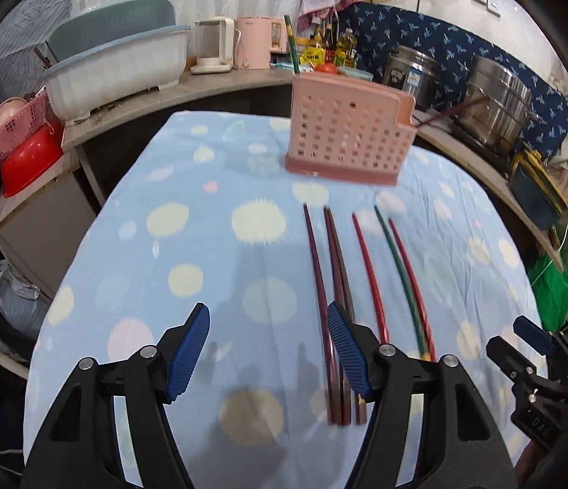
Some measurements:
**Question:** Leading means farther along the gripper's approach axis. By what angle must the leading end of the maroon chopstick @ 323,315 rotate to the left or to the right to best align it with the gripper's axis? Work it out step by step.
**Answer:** Ends: upper 304,204; lower 335,424
Axis, lower to upper (right, down, forward): [-0.07, -0.77, 0.63]
Fingers: [-0.08, -0.27, 0.96]
Result: Turn it right by 1 deg

